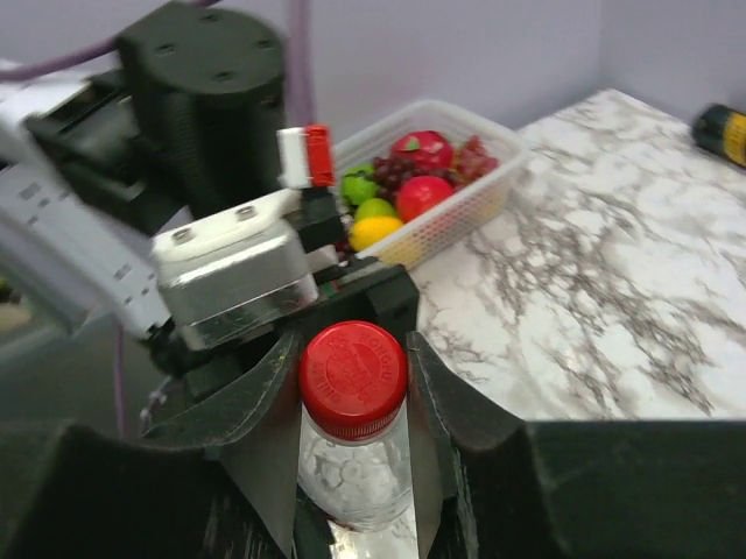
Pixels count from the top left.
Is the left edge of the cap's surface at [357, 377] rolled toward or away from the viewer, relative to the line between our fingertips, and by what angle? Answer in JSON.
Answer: {"direction": "toward", "degrees": 3}
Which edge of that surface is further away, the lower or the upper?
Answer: upper
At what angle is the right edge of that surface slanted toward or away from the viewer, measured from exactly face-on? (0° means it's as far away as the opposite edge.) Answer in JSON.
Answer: {"direction": "away", "degrees": 1}
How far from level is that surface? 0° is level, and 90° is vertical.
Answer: 22 deg
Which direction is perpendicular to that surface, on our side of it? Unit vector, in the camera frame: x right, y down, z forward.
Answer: [0.05, -0.52, -0.85]
